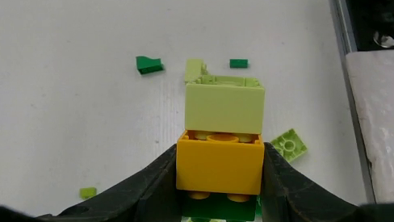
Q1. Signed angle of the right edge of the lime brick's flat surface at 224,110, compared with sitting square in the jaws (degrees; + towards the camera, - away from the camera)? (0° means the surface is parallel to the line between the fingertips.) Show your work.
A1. Normal (right, down, forward): x=-0.13, y=0.14, z=-0.98
Line between the fingertips: x=0.99, y=-0.01, z=-0.11
Result: 1

